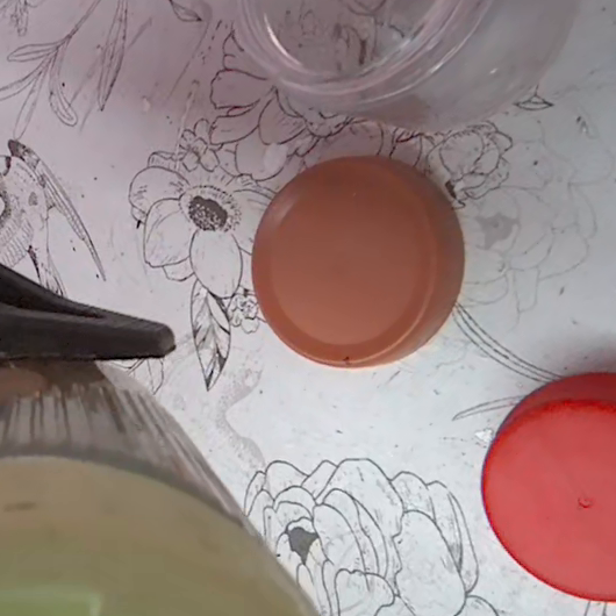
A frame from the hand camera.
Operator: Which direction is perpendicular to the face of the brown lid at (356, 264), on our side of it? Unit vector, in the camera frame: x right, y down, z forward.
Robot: (-0.43, 0.06, -0.90)
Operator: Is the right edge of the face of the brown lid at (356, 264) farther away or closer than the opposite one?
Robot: Closer.
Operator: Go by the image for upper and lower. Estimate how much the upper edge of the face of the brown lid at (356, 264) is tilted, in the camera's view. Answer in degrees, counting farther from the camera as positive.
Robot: -1
